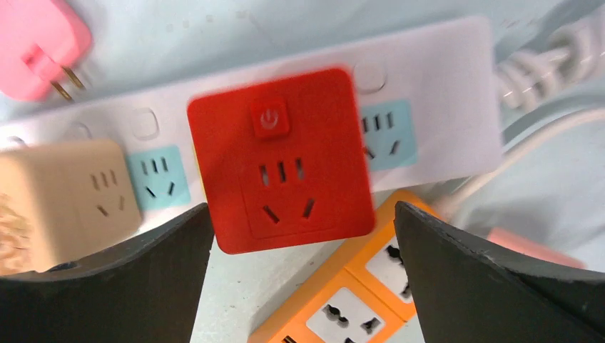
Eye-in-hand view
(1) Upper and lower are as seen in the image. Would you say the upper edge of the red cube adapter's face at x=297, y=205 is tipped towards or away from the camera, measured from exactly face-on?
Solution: Towards
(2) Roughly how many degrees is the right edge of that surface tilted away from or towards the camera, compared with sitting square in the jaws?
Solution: 5 degrees towards
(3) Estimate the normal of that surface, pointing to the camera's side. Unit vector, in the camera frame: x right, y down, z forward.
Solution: [-0.10, 0.14, -0.98]
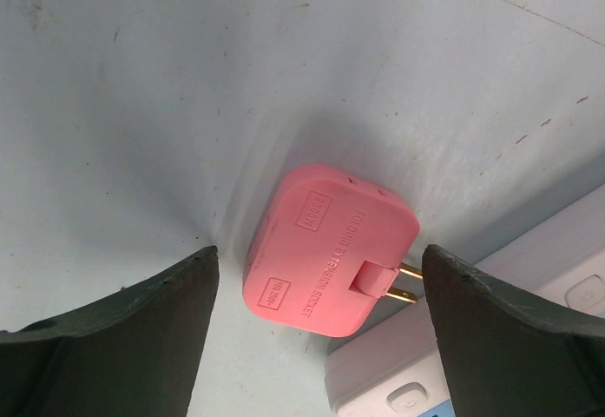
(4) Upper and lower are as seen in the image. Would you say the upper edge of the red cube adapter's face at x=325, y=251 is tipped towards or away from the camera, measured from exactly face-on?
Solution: Towards
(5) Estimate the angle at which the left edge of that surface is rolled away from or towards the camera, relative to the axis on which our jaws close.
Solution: 9 degrees towards
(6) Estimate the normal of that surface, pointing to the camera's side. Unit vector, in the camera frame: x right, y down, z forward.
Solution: [0.11, 0.42, -0.90]
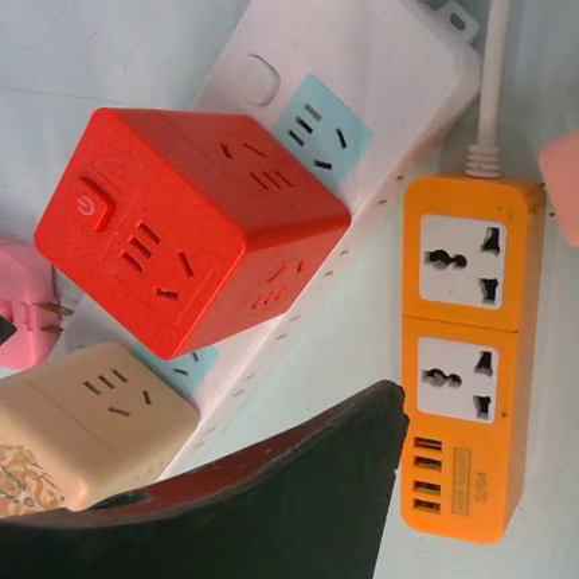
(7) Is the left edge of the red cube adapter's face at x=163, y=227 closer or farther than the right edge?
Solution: Farther
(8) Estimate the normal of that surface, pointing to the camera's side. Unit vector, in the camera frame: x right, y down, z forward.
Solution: [-0.58, 0.24, -0.78]
